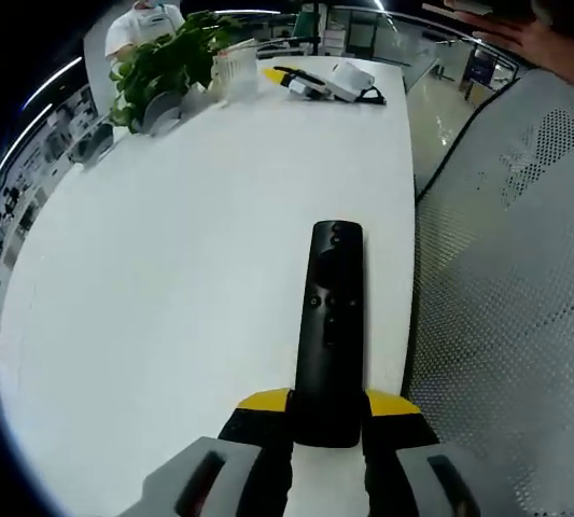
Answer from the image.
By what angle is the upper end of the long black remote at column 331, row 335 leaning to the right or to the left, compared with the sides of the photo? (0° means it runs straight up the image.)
Right by 5 deg
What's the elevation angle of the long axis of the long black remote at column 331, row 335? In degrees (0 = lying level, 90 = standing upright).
1 deg
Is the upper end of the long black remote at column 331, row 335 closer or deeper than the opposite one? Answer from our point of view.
Deeper
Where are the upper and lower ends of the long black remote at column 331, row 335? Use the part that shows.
column 339, row 221 and column 321, row 446
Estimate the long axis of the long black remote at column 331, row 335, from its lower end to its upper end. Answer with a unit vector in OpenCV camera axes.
x=0.18, y=-0.83, z=0.53
